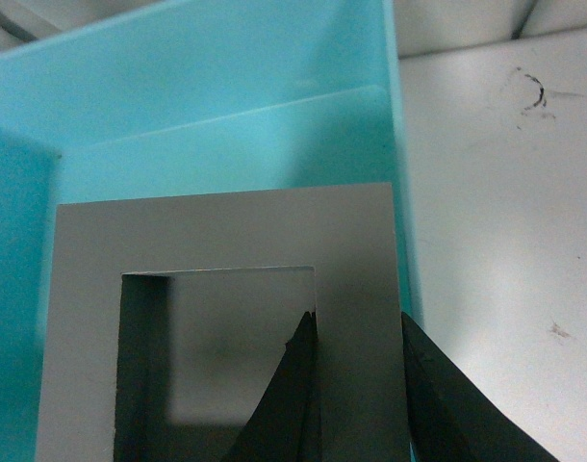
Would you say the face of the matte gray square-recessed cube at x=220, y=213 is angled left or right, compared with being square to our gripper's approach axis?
Left.
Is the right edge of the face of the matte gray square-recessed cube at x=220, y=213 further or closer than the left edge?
Closer.
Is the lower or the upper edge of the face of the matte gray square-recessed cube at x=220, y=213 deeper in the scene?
The upper edge.
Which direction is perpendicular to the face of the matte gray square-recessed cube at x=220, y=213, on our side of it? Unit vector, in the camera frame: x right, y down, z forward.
x=-0.14, y=-0.17, z=-0.98
